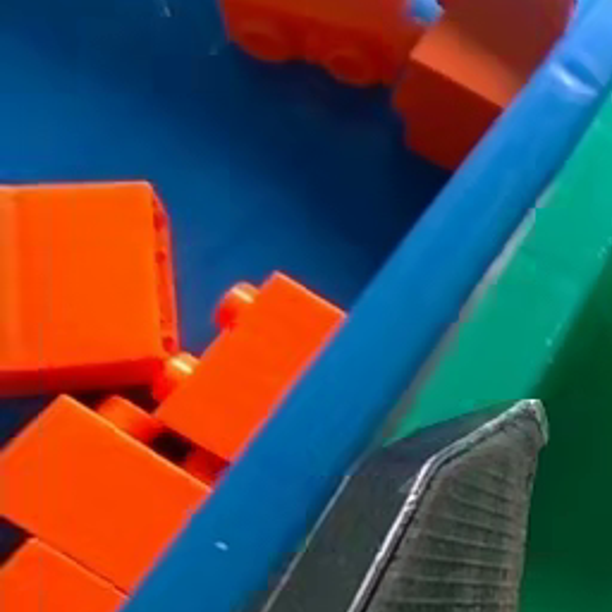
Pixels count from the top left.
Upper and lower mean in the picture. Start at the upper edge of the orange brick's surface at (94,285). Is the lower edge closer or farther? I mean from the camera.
closer
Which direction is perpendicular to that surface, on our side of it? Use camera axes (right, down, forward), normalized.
x=-0.06, y=-0.31, z=-0.95
